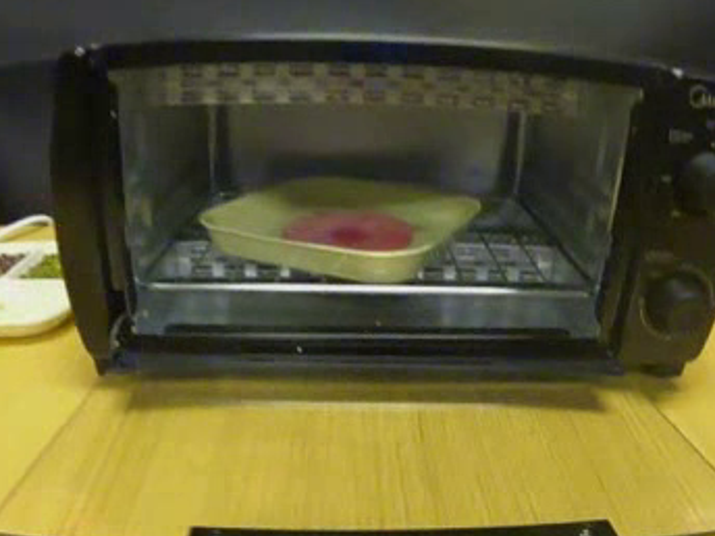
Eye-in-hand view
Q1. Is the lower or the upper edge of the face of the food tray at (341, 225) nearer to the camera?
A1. the lower edge

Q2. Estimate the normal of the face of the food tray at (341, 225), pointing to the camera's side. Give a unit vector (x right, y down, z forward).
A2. [0.04, -0.90, -0.43]

